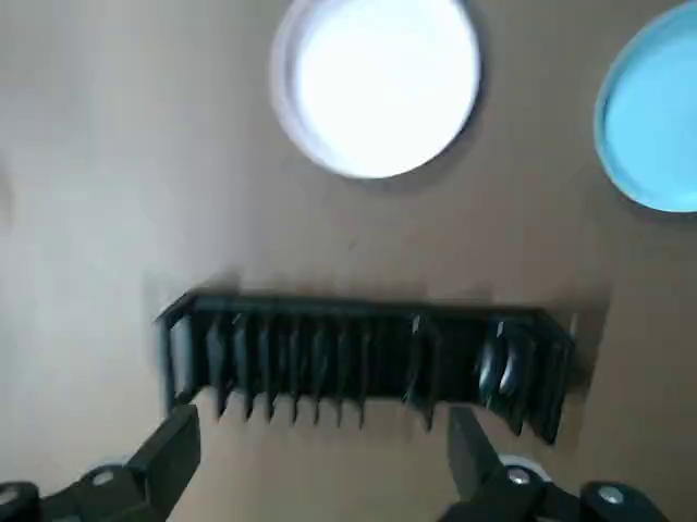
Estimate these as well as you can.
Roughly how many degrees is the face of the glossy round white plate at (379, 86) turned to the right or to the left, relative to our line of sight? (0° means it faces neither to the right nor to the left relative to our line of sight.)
0 deg
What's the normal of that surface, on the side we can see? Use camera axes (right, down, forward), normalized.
[-0.07, 0.27, -0.96]
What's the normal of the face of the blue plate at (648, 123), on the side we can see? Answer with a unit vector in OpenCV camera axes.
[-0.05, 0.28, -0.96]
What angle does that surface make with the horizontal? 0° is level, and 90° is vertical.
0 deg
